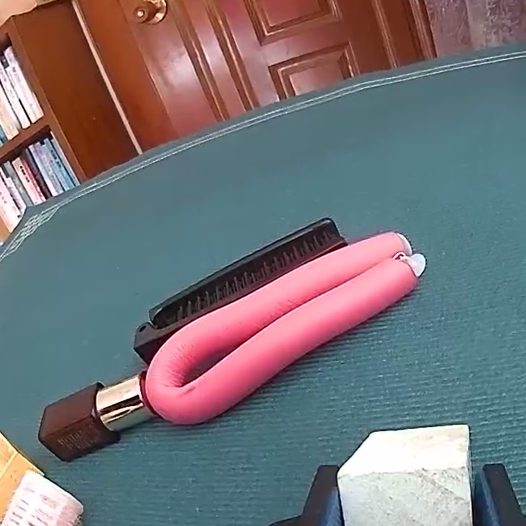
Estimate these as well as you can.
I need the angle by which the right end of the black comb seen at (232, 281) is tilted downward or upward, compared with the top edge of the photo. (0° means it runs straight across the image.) 28° up
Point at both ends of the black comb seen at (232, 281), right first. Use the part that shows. (339, 228) and (129, 340)
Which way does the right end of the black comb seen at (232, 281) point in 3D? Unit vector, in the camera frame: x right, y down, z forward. (0.89, -0.45, -0.03)
